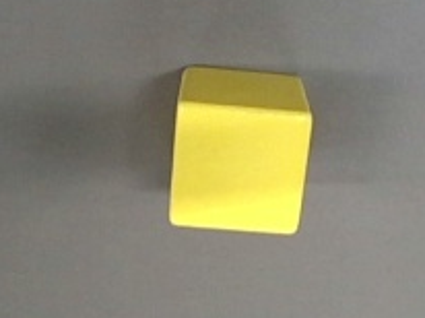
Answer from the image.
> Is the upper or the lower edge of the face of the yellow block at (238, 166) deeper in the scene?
Lower
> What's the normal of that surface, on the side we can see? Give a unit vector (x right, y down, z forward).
x=-0.05, y=0.39, z=-0.92
